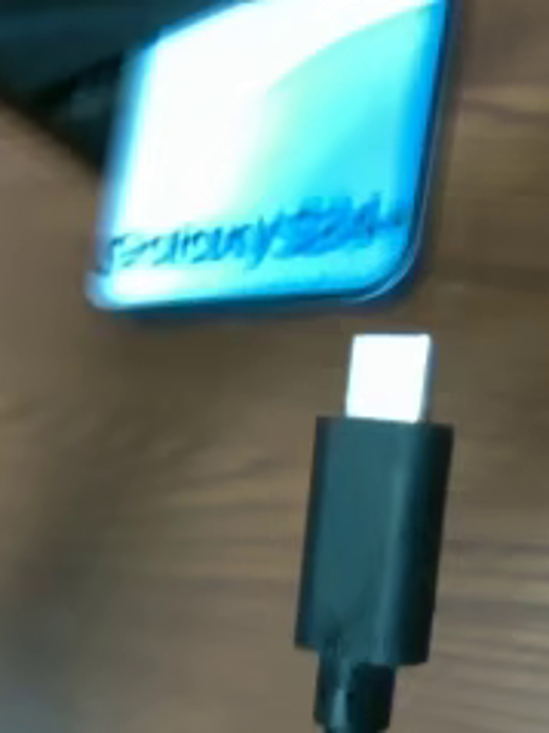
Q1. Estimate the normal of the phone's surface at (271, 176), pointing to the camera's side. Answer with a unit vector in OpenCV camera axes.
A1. (-0.55, -0.31, -0.77)

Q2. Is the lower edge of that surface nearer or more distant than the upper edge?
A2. Nearer.

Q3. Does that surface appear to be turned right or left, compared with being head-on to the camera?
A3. Left.

